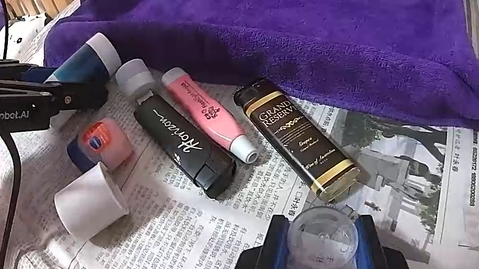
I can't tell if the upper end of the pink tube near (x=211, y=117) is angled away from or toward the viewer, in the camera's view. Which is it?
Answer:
away from the viewer
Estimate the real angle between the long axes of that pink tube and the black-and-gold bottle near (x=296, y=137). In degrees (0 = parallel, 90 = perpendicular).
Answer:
8°
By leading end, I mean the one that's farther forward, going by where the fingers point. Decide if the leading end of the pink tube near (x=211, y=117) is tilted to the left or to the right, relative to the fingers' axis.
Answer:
to the left
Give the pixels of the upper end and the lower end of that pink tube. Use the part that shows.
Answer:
(x=167, y=70) and (x=256, y=162)
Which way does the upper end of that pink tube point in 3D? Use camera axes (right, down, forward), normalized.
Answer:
x=-0.60, y=-0.57, z=0.56
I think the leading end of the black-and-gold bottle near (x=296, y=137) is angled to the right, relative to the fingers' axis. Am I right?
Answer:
nope
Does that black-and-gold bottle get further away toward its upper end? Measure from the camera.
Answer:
yep
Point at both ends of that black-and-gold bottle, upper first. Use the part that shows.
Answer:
(x=246, y=82) and (x=347, y=192)
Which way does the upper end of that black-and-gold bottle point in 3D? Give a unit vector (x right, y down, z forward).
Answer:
x=-0.48, y=-0.63, z=0.62
